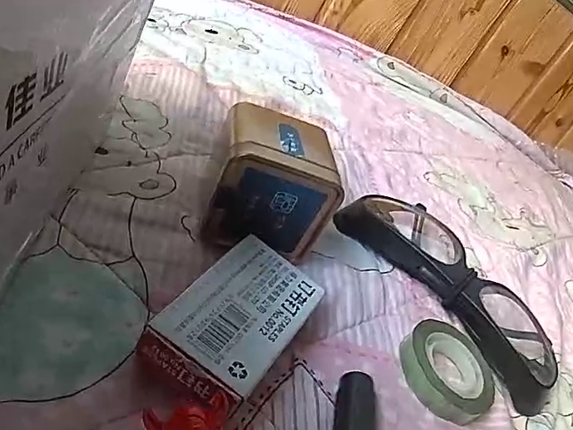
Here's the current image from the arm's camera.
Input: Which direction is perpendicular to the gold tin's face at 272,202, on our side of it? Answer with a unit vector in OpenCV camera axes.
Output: (0.10, 0.56, -0.82)
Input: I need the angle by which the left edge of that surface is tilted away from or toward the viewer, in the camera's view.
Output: Toward the viewer by 5 degrees
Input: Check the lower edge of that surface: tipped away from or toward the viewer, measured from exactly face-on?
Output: Away from the viewer
